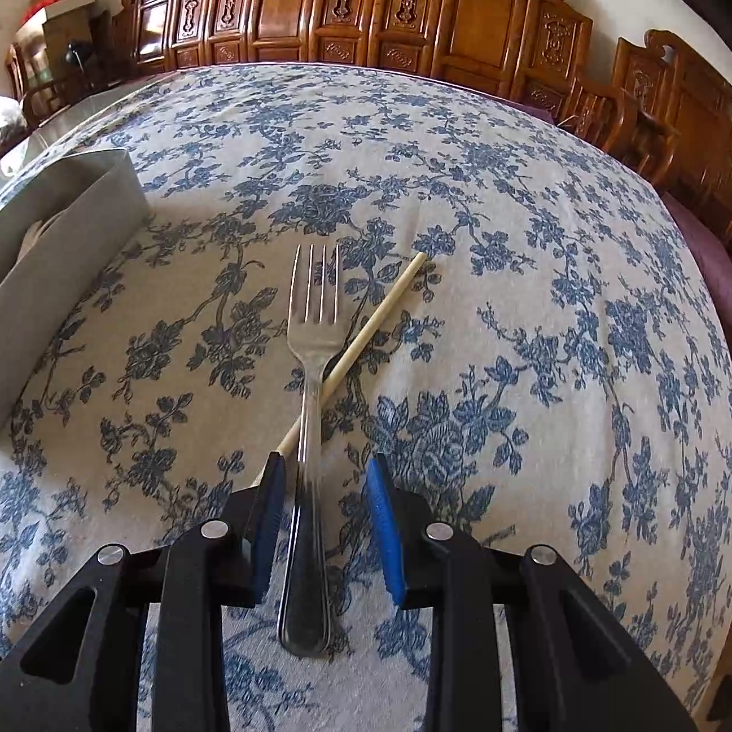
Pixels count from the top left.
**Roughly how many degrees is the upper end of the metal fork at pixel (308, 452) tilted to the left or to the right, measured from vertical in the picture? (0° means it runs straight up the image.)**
To the right by 1°

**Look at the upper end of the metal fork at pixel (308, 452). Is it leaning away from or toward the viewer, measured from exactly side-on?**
Away from the viewer

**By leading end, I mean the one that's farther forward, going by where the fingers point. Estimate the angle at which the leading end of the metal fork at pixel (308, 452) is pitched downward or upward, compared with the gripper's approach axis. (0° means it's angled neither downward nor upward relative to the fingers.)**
Upward by 48°

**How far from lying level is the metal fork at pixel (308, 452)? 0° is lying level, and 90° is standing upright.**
1°

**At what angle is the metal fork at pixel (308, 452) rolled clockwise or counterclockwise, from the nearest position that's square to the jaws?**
0°

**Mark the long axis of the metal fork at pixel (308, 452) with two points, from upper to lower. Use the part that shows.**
(315, 245) and (305, 656)

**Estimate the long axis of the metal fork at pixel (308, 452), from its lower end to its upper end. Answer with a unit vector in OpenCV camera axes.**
[-0.05, -0.87, 0.49]

